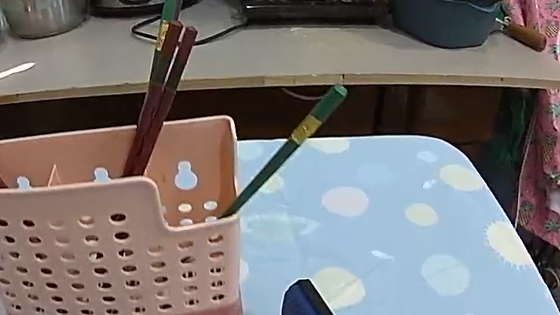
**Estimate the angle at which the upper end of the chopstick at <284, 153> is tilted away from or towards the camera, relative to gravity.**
14 deg towards the camera.

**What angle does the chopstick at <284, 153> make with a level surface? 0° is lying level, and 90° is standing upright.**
56 deg.

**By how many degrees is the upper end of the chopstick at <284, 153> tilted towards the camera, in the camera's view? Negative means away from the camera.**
40

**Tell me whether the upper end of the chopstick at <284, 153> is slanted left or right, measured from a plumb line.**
Right.

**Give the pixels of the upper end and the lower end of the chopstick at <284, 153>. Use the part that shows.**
<343, 86> and <222, 219>

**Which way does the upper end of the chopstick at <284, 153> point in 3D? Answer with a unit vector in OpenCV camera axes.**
[0.53, -0.57, -0.63]

